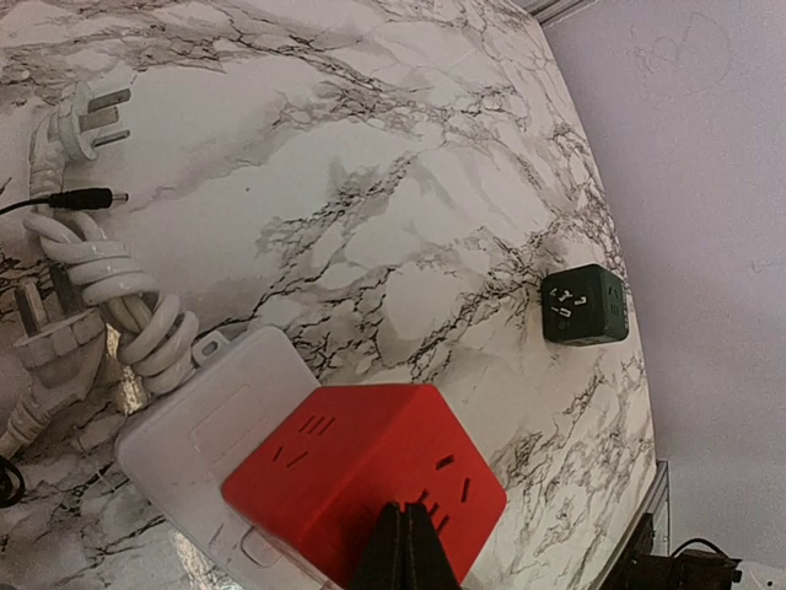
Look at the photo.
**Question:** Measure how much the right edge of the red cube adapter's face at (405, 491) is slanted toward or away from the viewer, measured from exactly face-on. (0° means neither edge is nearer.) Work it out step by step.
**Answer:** Normal (right, down, forward): (0.63, -0.21, -0.75)
Result: Away by 41 deg.

